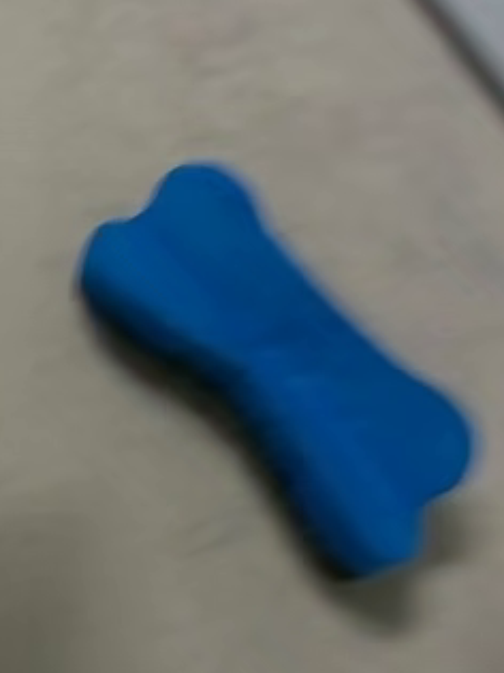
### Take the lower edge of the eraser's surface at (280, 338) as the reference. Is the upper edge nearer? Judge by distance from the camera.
no

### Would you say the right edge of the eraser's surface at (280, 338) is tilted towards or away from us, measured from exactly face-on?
away

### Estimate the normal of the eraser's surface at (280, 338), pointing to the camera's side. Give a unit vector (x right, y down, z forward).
x=0.26, y=-0.41, z=-0.87

